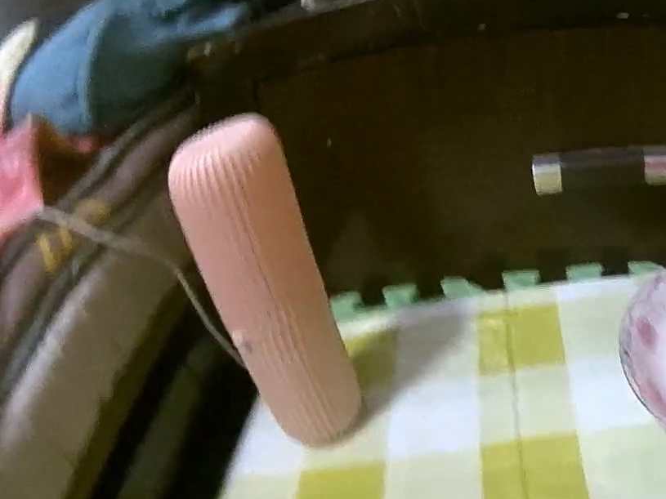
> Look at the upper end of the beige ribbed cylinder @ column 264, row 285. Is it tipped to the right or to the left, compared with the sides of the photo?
to the left
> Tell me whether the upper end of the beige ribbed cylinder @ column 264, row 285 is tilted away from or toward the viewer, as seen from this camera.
toward the viewer
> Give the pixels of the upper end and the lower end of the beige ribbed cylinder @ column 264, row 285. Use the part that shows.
column 211, row 126 and column 333, row 440
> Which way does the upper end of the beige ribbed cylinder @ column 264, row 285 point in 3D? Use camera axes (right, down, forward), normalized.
(-0.28, -0.84, -0.46)
